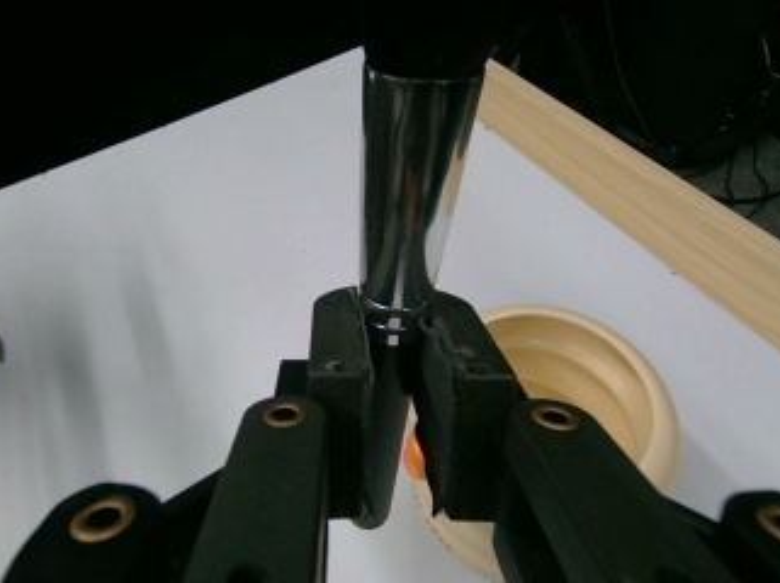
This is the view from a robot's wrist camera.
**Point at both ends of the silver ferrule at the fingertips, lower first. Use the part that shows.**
(391, 344) and (426, 69)

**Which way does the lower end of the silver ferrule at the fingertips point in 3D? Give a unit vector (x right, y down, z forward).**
(-0.08, 0.73, 0.68)

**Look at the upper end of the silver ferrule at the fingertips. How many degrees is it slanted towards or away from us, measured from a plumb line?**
10 degrees away

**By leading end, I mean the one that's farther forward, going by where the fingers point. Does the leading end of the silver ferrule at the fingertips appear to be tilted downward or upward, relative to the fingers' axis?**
down

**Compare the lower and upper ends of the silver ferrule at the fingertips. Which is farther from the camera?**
lower

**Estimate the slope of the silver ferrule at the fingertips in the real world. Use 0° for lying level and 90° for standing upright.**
77 degrees

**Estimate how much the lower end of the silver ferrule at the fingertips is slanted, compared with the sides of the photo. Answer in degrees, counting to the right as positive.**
-7

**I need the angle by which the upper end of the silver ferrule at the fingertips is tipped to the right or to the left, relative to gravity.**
9 degrees right

